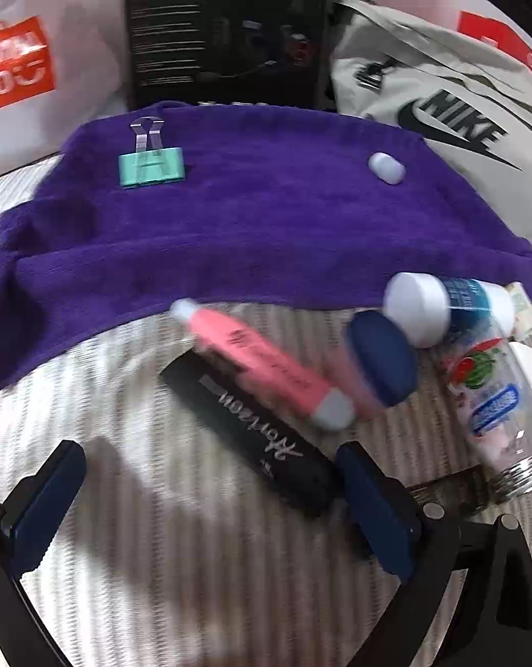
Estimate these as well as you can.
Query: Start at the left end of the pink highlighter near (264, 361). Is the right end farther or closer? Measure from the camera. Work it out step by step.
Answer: Ends: right (350, 423); left (175, 300)
Axis, left to right (right, down, forward): x=0.81, y=0.53, z=-0.25
Result: Closer.
